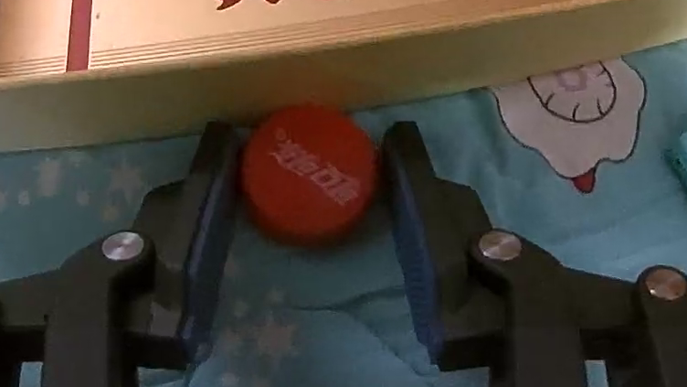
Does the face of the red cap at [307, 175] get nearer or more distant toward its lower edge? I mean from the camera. Nearer.
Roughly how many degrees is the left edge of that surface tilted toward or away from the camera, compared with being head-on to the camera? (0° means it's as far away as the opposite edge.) 0°.
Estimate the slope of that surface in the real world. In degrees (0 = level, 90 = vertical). 1°.
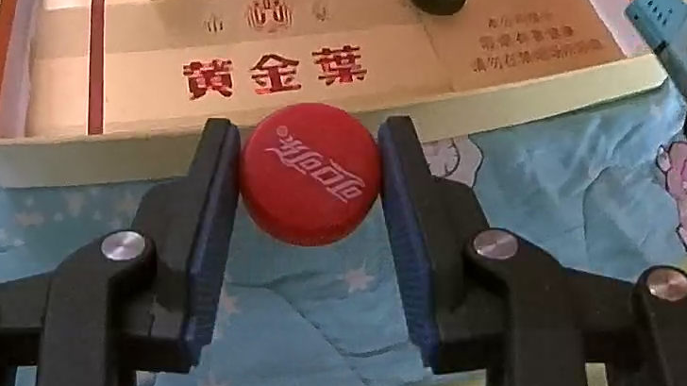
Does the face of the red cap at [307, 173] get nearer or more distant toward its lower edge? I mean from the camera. Nearer.
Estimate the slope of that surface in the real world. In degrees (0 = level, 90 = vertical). 8°.
